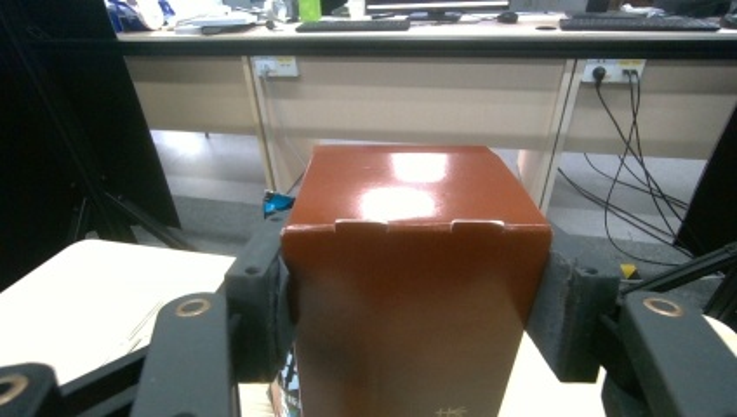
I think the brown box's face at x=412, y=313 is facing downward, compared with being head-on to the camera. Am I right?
yes
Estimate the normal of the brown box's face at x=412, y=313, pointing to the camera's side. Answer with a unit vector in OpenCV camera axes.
x=0.01, y=0.43, z=-0.90
